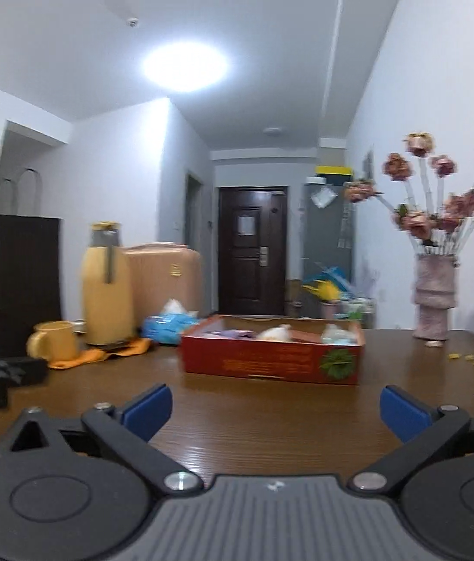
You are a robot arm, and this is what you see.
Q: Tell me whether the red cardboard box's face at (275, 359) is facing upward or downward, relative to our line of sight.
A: Down.
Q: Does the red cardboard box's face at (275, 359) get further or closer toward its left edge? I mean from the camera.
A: Further.
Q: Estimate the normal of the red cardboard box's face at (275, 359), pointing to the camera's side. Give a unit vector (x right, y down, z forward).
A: [-0.28, 0.10, -0.95]
